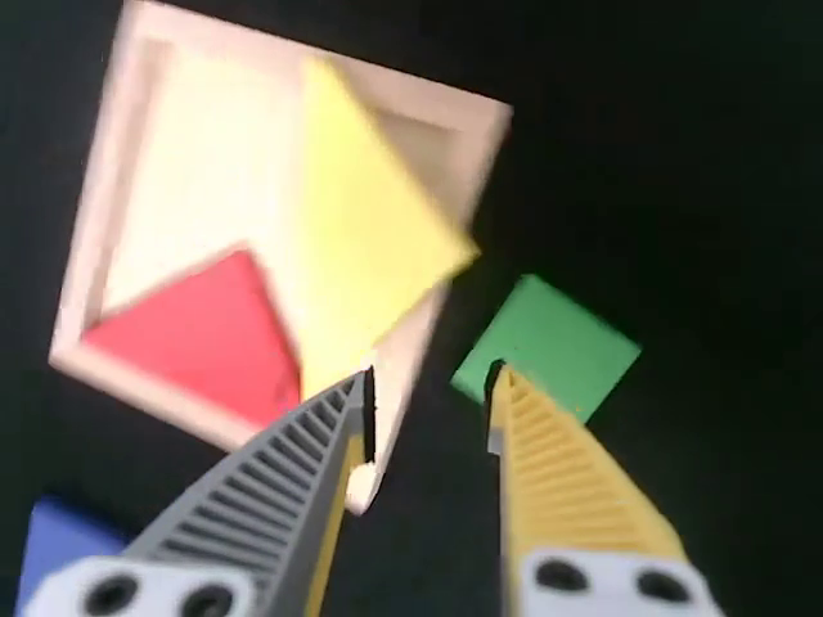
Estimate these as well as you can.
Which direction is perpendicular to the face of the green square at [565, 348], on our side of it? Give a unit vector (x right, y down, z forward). x=-0.22, y=-0.09, z=-0.97
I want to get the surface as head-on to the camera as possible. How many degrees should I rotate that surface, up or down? Turn it 2 deg down.
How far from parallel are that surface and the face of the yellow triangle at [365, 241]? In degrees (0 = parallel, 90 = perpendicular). 16 deg.
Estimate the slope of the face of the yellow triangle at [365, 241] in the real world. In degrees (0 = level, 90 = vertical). 8 deg.
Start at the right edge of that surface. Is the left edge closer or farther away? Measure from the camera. Farther away.
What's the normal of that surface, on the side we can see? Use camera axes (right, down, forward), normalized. x=-0.39, y=0.13, z=-0.91
